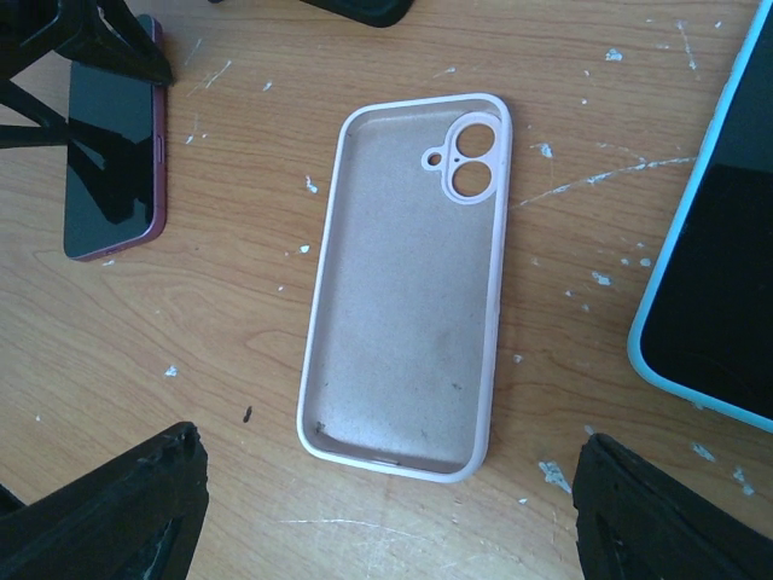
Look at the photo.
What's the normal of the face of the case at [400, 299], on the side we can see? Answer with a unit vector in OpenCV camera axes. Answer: x=-0.38, y=-0.22, z=-0.90
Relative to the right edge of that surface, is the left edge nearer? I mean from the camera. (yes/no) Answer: no
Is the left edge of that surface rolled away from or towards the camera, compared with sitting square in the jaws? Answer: away
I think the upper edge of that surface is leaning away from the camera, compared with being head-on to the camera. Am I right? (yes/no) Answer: yes
